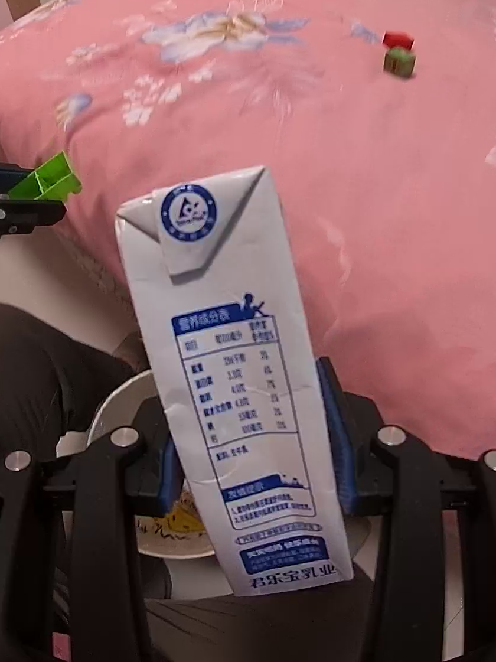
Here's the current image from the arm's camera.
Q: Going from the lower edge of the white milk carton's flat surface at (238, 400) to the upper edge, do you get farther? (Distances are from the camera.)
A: nope
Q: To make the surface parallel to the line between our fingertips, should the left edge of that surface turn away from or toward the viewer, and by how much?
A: turn it away from the viewer by 4°
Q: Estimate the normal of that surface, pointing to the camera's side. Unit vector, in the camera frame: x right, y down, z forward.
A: x=0.05, y=0.11, z=-0.99
